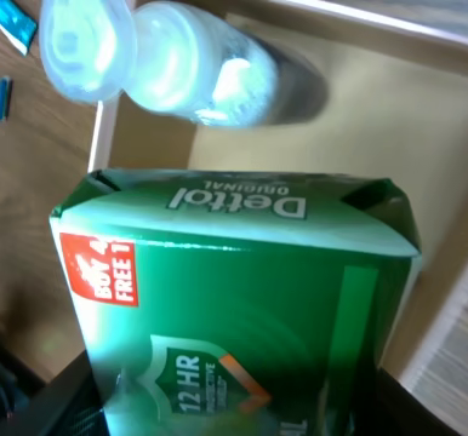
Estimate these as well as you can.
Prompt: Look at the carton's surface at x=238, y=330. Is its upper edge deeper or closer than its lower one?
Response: closer

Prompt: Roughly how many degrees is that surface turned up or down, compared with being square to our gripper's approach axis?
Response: down by 5 degrees

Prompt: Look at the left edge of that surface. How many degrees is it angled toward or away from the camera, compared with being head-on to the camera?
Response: away by 7 degrees

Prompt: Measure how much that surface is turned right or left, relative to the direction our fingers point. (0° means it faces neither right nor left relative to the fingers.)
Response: left by 6 degrees

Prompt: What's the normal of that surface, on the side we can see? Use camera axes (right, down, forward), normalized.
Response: (-0.10, 0.49, -0.87)

